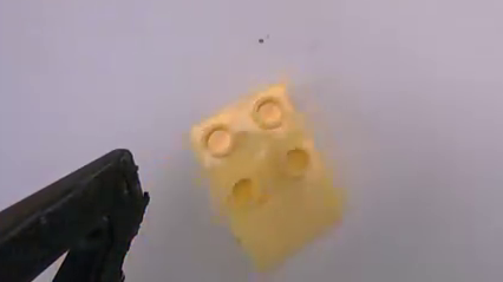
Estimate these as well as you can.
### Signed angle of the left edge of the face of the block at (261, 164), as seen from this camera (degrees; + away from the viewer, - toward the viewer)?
-2

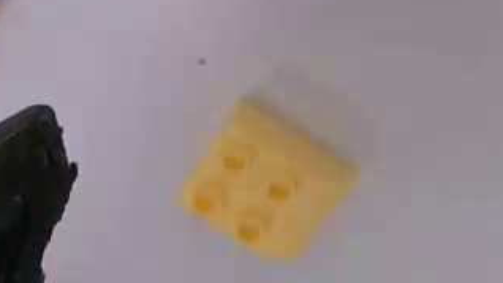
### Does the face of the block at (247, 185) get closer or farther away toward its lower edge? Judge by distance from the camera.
farther away

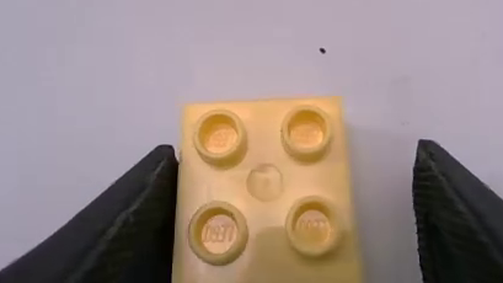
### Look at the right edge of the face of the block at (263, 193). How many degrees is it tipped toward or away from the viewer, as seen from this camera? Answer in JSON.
{"direction": "toward", "degrees": 2}

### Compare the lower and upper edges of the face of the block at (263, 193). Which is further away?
upper

